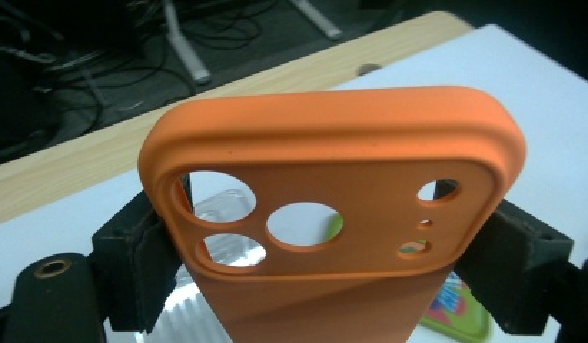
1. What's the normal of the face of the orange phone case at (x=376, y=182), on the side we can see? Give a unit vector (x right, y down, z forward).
x=0.01, y=0.66, z=-0.75
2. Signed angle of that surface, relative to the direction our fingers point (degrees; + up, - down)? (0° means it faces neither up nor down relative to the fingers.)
-22
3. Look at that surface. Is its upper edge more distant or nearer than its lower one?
nearer
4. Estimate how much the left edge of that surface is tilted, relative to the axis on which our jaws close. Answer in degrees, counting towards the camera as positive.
-1
